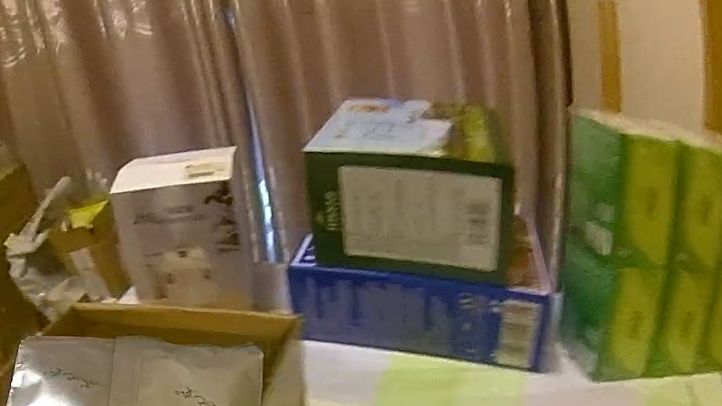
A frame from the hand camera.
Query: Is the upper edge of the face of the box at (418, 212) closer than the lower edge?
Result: Yes.
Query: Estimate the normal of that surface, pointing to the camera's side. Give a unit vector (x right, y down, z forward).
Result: [-0.15, 0.35, -0.92]
